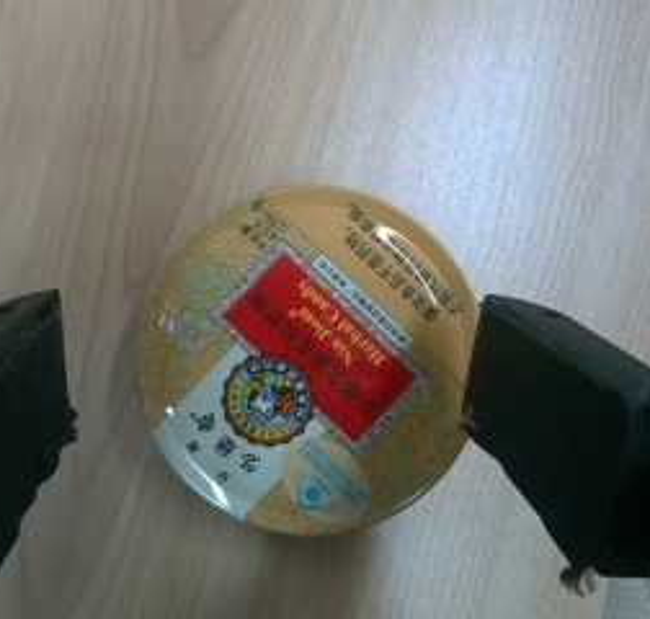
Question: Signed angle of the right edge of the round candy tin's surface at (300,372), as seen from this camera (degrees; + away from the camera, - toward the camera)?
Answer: 5

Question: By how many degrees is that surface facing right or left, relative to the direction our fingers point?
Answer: left by 4 degrees

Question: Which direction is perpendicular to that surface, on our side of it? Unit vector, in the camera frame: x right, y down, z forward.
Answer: [0.12, -0.03, -0.99]

